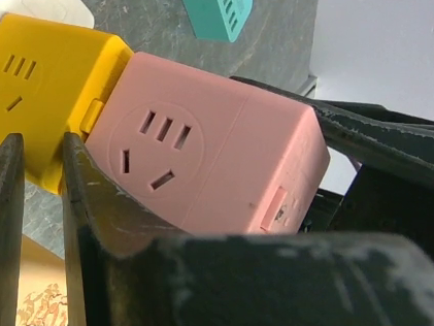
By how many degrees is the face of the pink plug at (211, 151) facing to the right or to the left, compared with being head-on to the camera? 10° to the left
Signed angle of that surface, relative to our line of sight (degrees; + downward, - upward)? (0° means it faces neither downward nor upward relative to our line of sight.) -14
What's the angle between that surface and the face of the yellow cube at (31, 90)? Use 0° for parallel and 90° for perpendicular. 5°
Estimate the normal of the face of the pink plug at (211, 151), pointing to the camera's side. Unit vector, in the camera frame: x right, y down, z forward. [-0.16, -0.21, -0.97]
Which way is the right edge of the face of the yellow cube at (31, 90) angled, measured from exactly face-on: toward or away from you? toward me
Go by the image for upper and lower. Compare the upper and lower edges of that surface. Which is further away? the upper edge
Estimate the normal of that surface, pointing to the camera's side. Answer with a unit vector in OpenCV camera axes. [-0.24, -0.23, -0.94]
